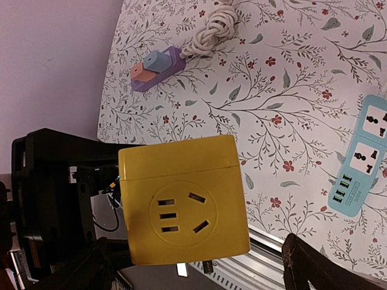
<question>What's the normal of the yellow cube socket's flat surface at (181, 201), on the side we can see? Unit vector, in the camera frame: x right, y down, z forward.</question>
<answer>[-0.03, -0.16, -0.99]</answer>
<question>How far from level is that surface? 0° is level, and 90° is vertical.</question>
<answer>39°.</answer>
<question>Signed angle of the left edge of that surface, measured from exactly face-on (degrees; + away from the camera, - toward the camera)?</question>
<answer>5</answer>
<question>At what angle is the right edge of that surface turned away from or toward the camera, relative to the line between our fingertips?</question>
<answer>1° toward.</answer>
